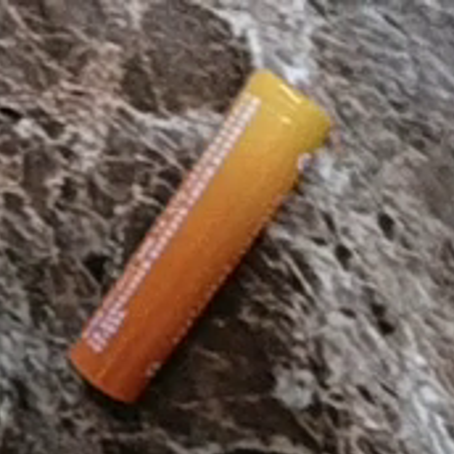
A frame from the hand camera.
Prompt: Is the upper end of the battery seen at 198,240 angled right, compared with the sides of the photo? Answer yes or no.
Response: yes

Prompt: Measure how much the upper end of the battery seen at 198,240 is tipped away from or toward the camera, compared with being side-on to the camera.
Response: toward by 4 deg

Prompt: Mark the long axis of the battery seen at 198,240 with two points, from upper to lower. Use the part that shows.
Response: 301,92 and 92,384

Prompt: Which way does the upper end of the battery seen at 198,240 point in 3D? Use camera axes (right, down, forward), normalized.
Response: (0.61, -0.79, -0.04)

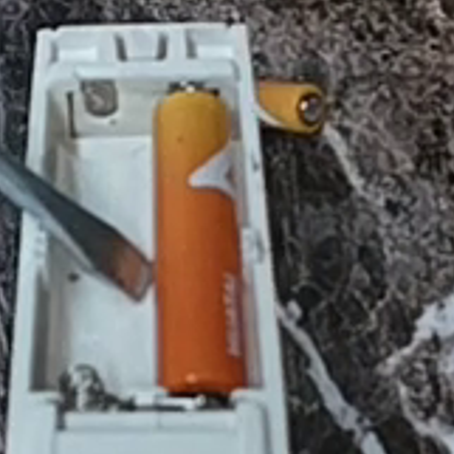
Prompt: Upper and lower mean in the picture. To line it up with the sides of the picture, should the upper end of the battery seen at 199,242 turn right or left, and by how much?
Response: turn it right by 3 deg

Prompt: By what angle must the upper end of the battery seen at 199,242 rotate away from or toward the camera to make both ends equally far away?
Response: turn it toward the camera by 35 deg

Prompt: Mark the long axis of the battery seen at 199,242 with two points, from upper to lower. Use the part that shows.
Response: 191,88 and 206,396

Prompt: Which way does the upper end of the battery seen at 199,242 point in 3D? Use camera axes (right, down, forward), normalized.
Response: (-0.05, -0.82, 0.57)

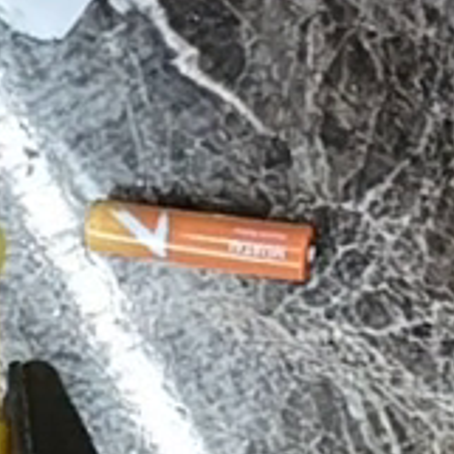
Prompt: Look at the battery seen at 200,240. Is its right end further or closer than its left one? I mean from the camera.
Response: closer

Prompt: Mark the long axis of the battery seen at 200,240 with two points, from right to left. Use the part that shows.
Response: 313,258 and 86,220

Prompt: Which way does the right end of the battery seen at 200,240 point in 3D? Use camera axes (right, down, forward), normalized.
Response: (0.97, 0.17, -0.16)

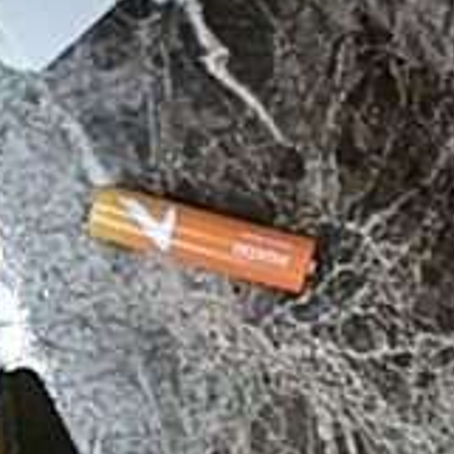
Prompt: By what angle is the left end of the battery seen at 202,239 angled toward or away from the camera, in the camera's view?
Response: away by 7 deg

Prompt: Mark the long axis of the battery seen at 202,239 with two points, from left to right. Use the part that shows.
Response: 92,208 and 312,268

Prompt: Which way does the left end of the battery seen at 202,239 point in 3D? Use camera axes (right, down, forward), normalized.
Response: (-0.96, -0.27, 0.09)

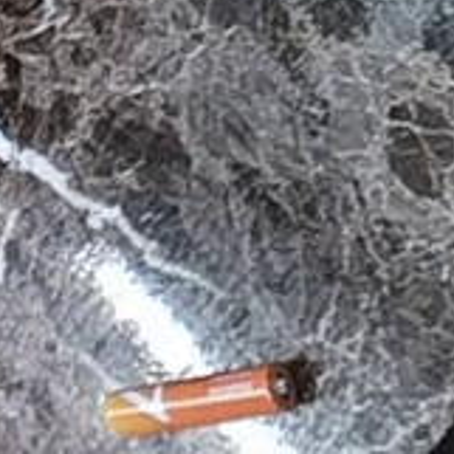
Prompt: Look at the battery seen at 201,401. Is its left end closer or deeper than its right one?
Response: deeper

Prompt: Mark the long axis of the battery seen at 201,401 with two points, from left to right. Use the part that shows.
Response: 104,412 and 297,386

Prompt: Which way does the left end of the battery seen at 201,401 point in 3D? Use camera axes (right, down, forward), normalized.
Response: (-0.83, 0.22, 0.51)

